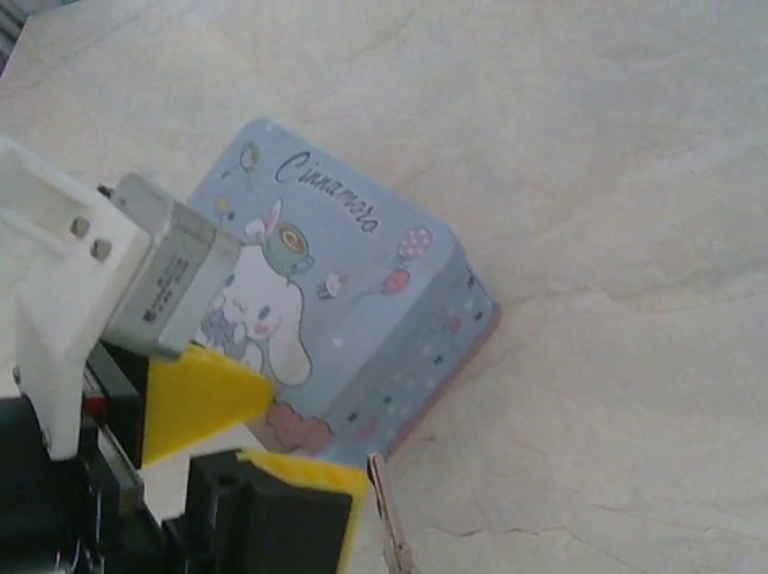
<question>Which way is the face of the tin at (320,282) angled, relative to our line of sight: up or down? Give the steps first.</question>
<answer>Normal (right, down, forward): (-0.47, -0.43, -0.77)
Result: up</answer>
